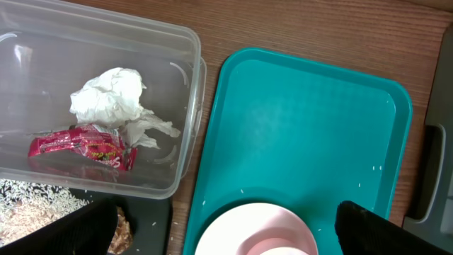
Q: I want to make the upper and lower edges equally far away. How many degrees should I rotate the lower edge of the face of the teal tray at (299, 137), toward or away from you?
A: turn it toward me by 4 degrees
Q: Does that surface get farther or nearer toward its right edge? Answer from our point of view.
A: farther
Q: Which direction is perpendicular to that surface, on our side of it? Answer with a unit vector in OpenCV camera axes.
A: (0.07, 0.03, -1.00)
